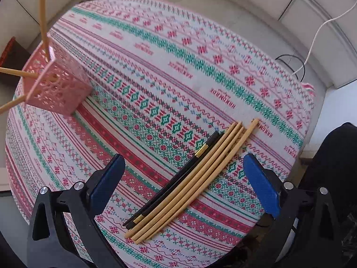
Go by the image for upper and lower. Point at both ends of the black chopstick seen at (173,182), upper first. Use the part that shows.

(218,132) and (125,227)

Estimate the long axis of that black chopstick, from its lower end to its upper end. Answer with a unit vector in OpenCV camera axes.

[0.67, -0.74, 0.03]

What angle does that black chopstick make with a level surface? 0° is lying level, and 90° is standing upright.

1°

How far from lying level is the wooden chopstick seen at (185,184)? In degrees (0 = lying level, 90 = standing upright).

1°

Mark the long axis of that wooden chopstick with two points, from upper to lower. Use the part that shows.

(239,121) and (125,237)

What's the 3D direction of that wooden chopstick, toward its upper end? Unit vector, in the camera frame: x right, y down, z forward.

[0.67, -0.74, 0.03]

